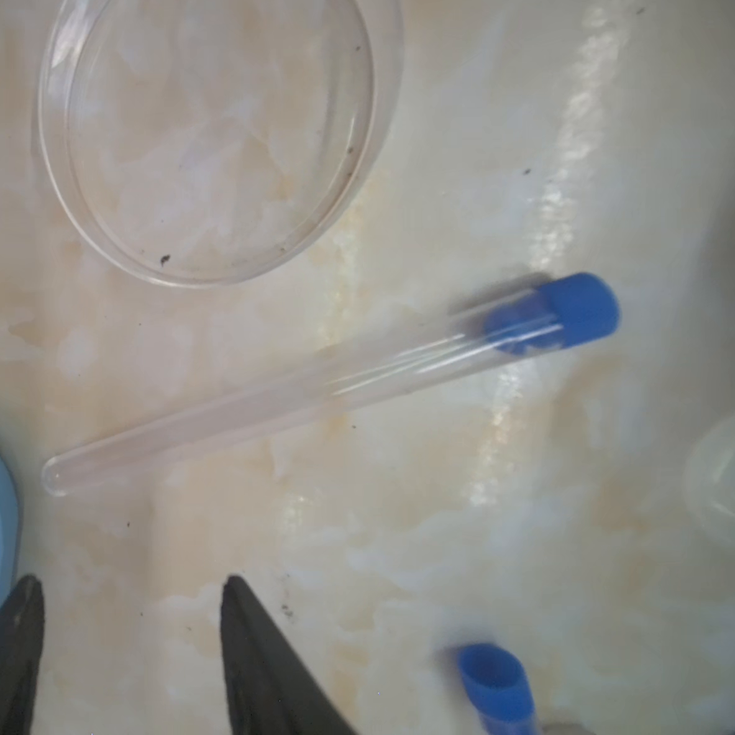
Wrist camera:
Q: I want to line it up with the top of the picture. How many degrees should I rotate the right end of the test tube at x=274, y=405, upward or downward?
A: turn it 18 degrees downward
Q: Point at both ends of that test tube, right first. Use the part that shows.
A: x=613, y=295 and x=42, y=481
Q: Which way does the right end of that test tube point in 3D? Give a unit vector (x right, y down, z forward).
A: [0.93, -0.34, 0.14]
